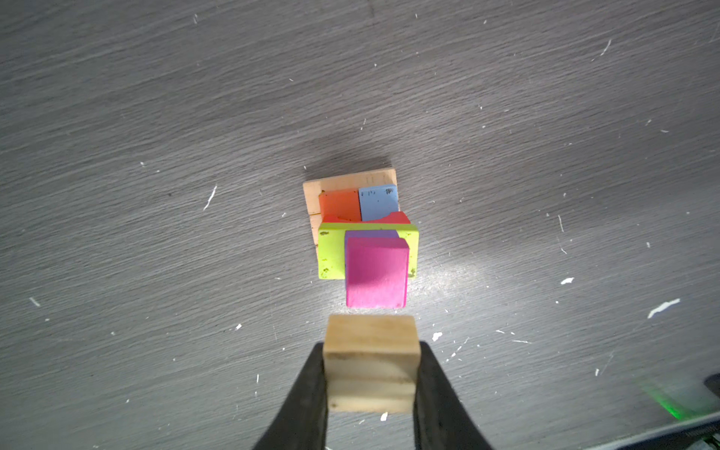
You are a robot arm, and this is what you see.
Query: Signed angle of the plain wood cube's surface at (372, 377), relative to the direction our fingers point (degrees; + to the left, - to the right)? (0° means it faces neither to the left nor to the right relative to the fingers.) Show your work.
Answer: Normal (right, down, forward): [-0.07, 0.35, -0.94]
Fingers: [0.01, -0.48, 0.88]
Result: 3
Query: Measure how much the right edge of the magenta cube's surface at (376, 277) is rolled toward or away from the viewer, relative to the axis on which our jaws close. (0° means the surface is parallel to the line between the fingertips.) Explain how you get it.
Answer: Normal (right, down, forward): [0.02, 0.23, -0.97]
Line between the fingertips: [1.00, 0.00, -0.02]
Result: 2° away
